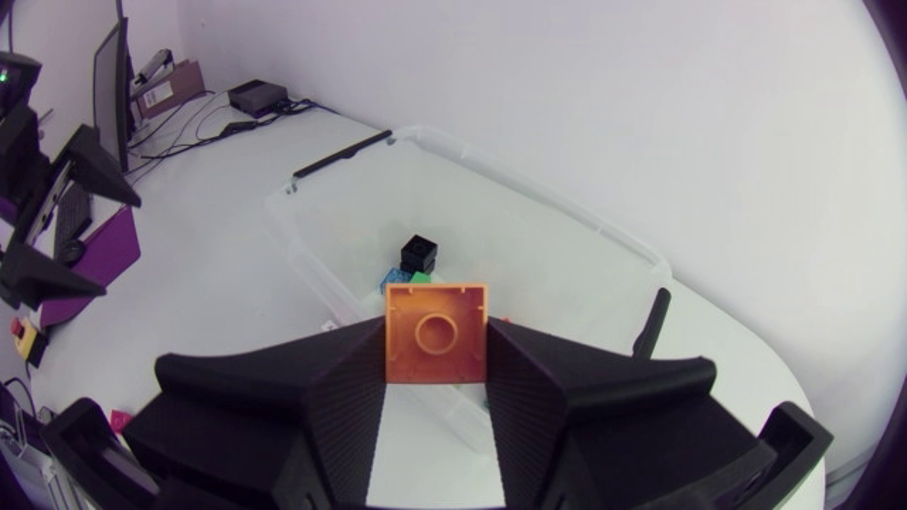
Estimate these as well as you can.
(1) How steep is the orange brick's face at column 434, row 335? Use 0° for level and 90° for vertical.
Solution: 31°
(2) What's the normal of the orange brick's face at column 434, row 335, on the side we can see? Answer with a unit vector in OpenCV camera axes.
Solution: [0.04, -0.18, -0.98]
